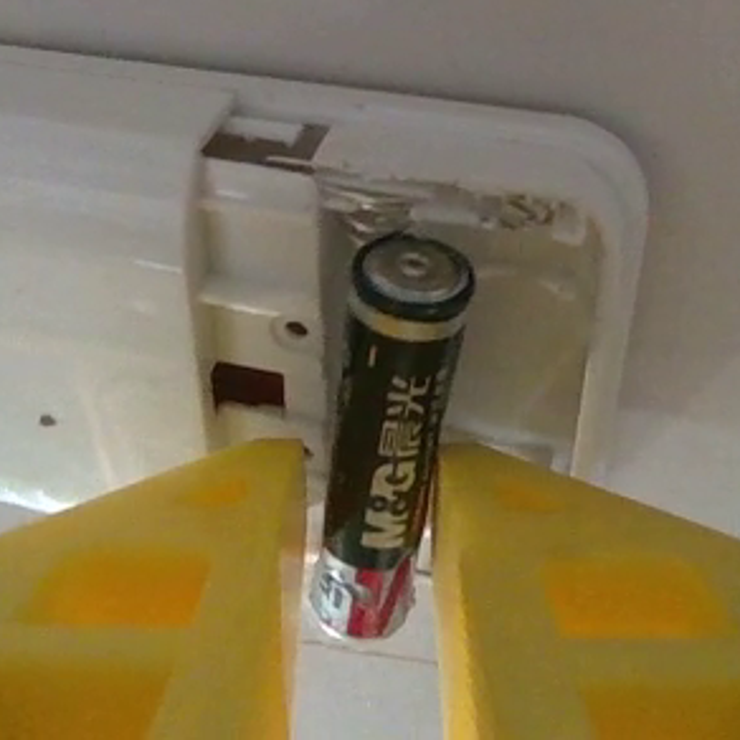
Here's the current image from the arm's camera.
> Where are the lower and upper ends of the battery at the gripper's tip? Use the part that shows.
(356, 640) and (416, 235)
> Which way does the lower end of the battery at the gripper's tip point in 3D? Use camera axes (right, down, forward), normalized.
[-0.10, 0.75, 0.66]
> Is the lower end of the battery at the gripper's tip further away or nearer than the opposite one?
further away
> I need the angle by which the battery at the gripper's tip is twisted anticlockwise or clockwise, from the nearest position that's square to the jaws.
5 degrees clockwise
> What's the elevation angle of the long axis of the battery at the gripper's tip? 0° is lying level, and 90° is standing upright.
3 degrees
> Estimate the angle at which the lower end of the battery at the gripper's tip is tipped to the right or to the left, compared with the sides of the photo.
8 degrees left
